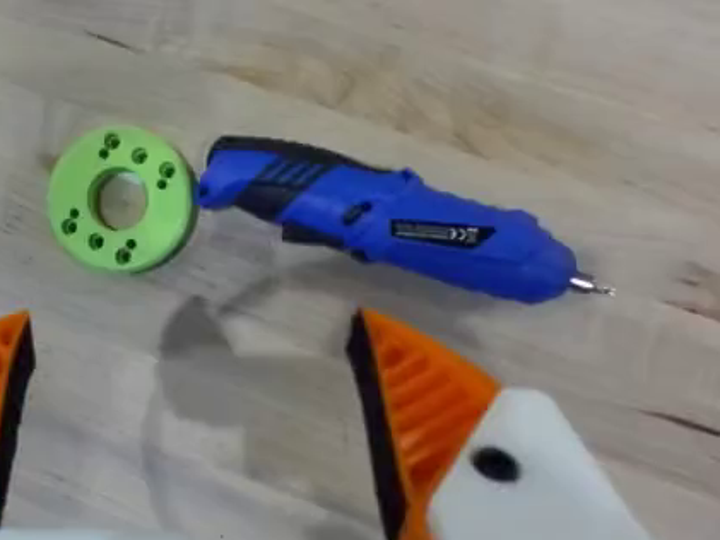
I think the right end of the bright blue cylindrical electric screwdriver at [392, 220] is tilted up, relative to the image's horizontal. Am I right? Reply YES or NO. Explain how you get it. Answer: Ends: right [611, 295]; left [207, 157]
Result: NO
